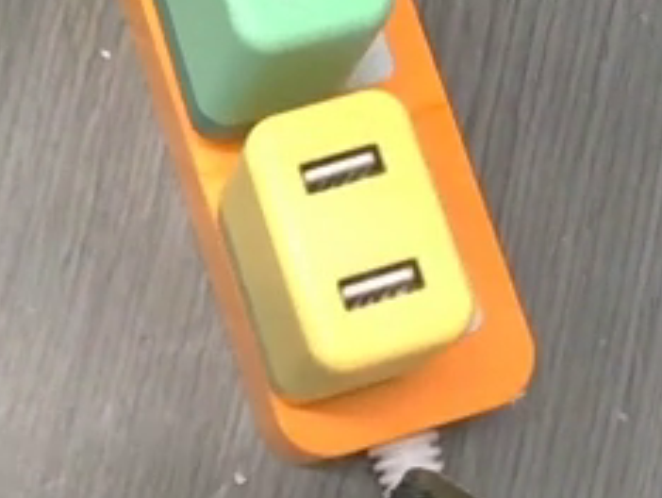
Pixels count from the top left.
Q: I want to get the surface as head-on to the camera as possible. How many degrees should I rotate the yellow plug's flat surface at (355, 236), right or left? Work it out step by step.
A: Normal (right, down, forward): (0.19, -0.21, -0.96)
Result: Turn it left by 12 degrees.
